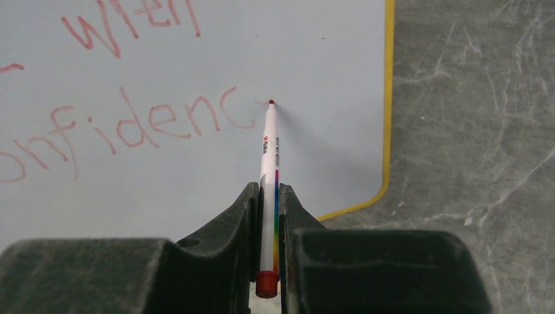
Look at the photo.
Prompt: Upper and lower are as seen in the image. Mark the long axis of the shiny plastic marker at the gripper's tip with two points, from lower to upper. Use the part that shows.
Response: 268,297 and 271,100

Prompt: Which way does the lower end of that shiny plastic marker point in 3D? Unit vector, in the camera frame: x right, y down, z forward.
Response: x=0.01, y=0.65, z=-0.76

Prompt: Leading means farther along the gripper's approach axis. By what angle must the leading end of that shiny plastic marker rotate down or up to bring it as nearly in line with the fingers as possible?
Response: Turn it up by 10°

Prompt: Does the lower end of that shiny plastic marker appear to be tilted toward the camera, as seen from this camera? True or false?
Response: True

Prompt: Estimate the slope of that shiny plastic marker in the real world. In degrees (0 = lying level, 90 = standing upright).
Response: 32°

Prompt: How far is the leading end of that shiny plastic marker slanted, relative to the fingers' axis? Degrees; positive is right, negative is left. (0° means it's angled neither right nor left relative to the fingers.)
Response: -2

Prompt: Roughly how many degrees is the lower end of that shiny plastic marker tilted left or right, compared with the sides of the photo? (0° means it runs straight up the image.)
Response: Left by 1°

